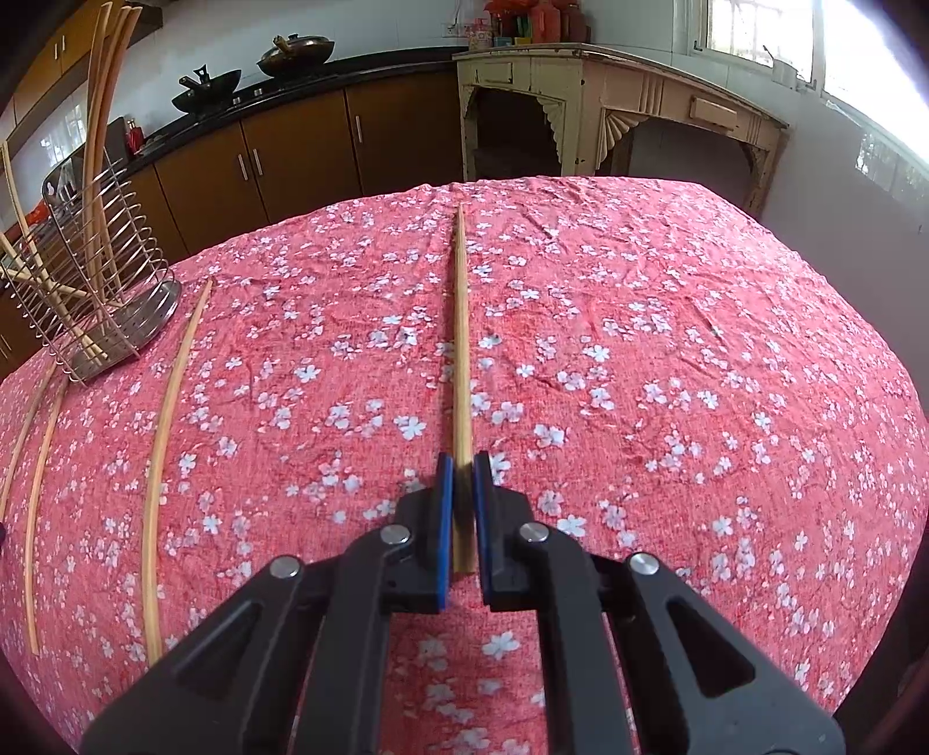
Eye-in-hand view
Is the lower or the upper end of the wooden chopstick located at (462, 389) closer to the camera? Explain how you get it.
Ends: upper (460, 205); lower (464, 573)
Axis, lower to upper (right, down, forward): x=-0.01, y=-0.75, z=0.66
Result: lower

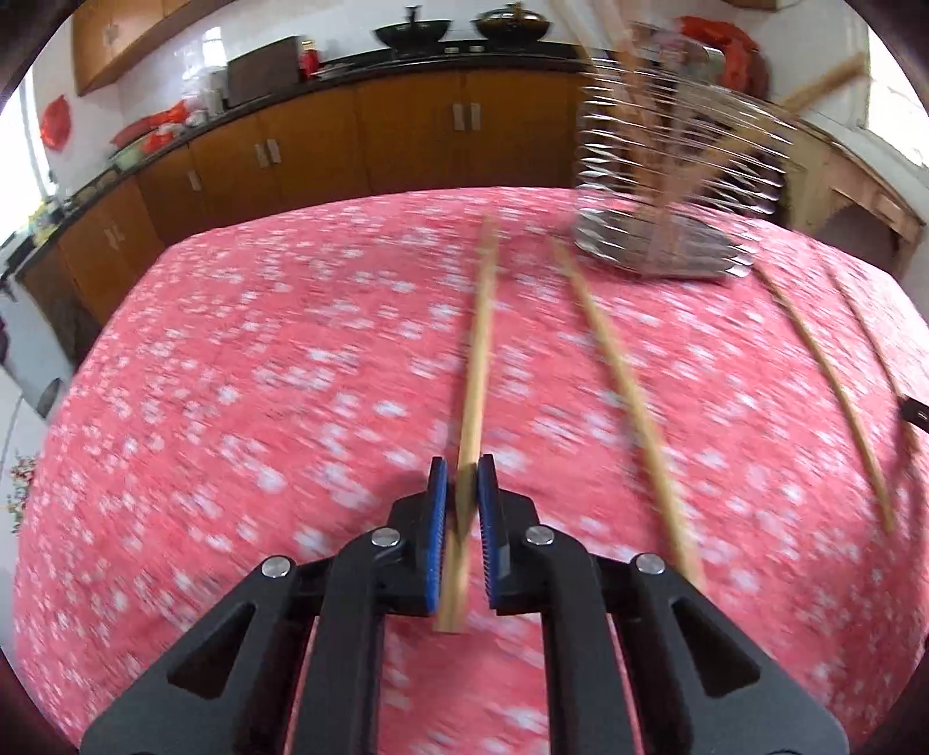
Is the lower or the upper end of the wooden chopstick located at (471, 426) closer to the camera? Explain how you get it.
Ends: upper (491, 218); lower (448, 632)
Axis, lower to upper (right, down, forward): x=0.10, y=-0.78, z=0.62
Result: lower

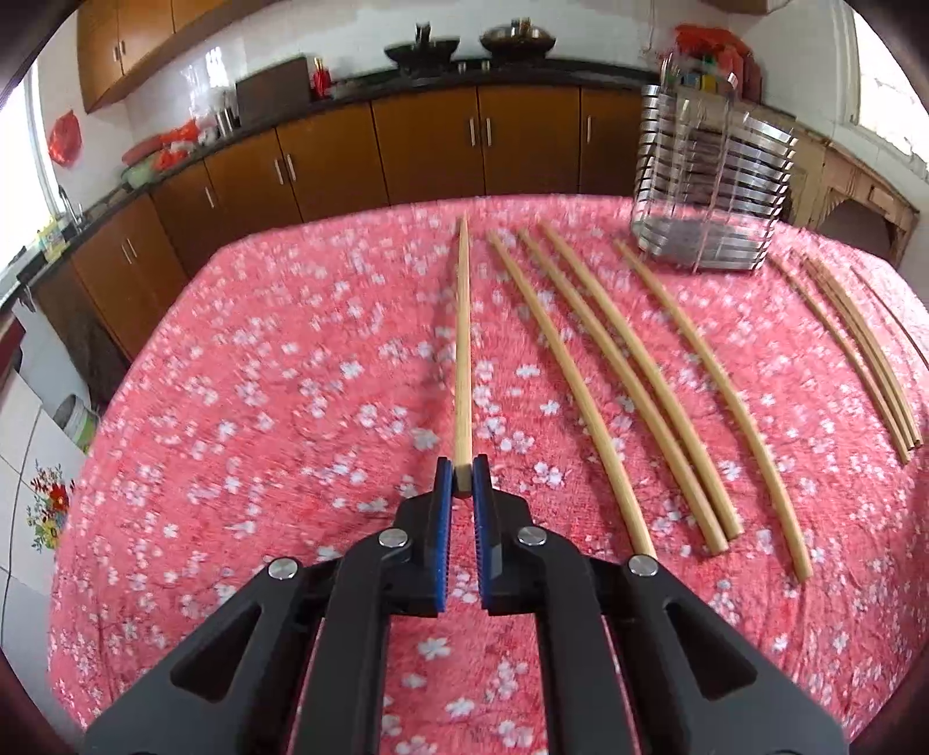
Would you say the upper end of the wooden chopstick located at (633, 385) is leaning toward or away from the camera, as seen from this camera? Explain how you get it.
Ends: upper (520, 230); lower (721, 553)
Axis, lower to upper (right, down, forward): x=-0.21, y=-0.72, z=0.66
Result: away

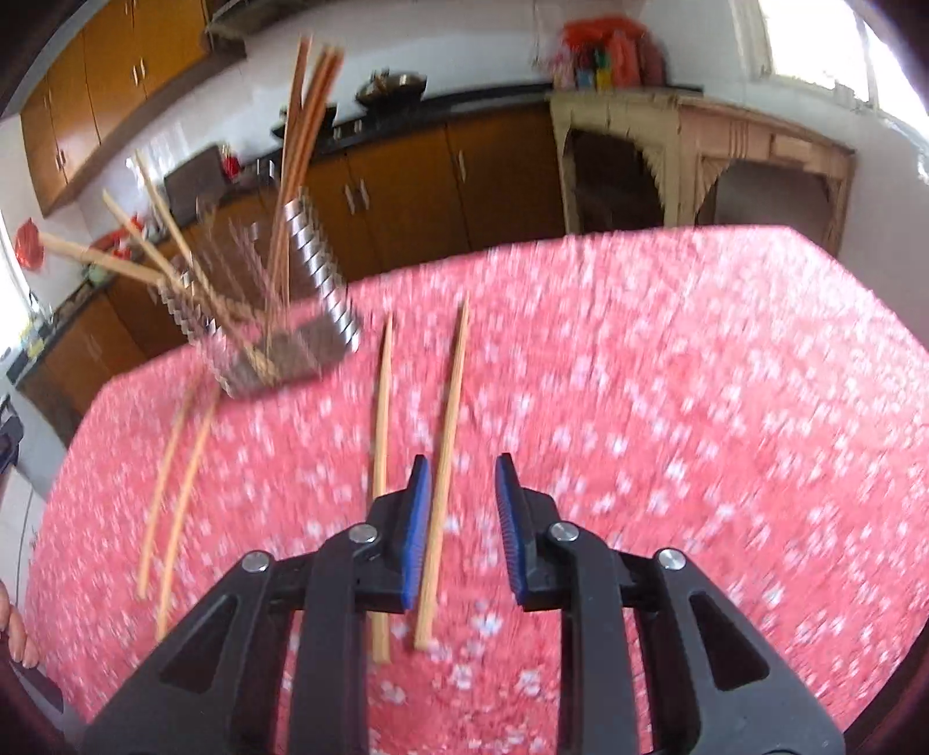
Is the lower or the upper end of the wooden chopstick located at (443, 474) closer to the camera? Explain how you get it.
Ends: upper (467, 296); lower (421, 650)
Axis, lower to upper (right, down, forward): x=0.08, y=-0.70, z=0.71
Result: lower

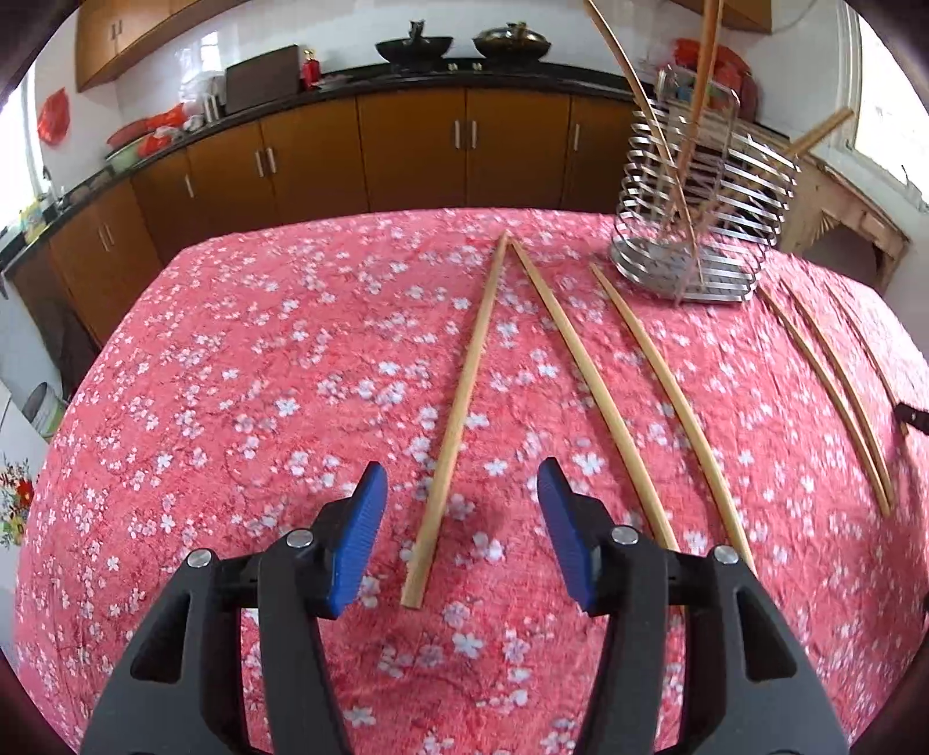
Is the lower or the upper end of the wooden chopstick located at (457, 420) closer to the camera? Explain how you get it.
Ends: upper (505, 231); lower (409, 608)
Axis, lower to upper (right, down, forward): x=0.19, y=-0.74, z=0.65
Result: lower

